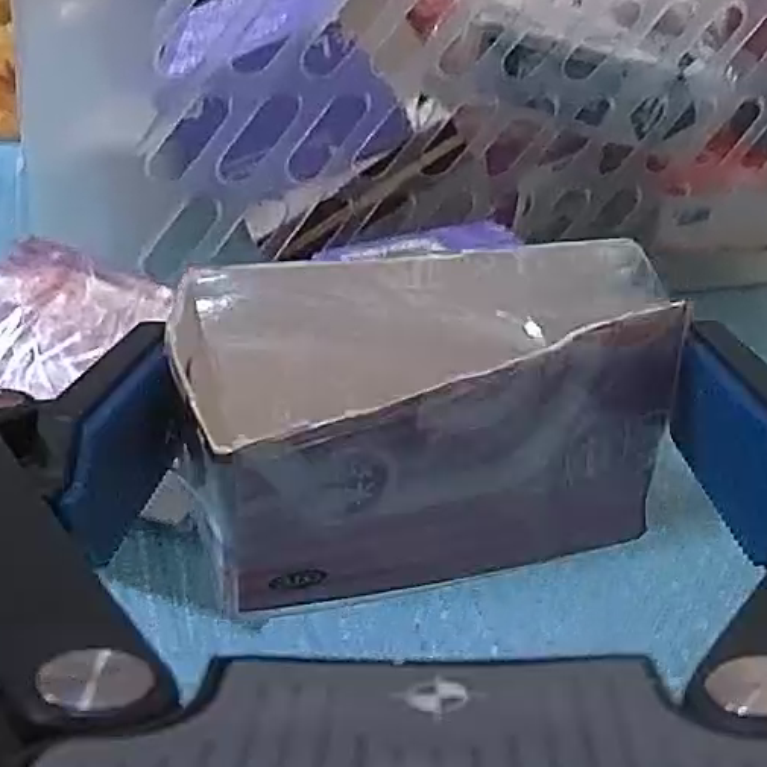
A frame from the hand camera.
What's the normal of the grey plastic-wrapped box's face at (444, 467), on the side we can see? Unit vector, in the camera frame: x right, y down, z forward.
[0.32, 0.44, -0.84]

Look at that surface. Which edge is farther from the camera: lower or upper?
Lower

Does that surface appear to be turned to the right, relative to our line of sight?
Yes

